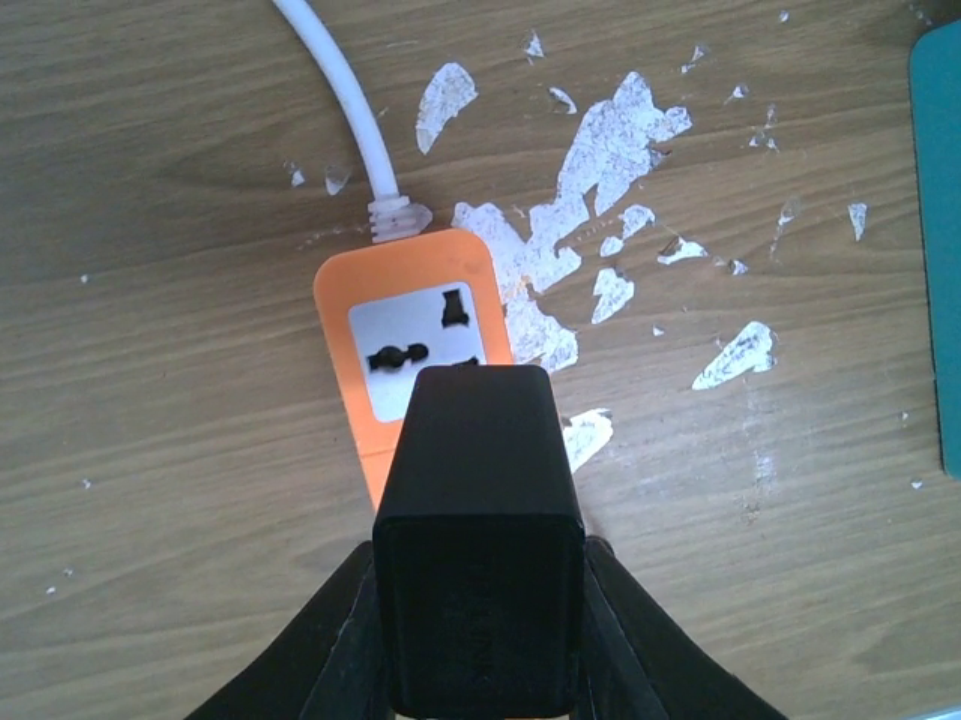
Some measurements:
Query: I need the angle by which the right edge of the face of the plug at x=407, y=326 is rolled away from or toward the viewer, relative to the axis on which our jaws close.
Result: Away by 6°
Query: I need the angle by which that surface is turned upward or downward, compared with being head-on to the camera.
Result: Down by 8°
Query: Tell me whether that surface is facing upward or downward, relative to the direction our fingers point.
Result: Up
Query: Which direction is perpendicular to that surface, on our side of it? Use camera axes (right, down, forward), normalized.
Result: [0.10, 0.19, -0.98]
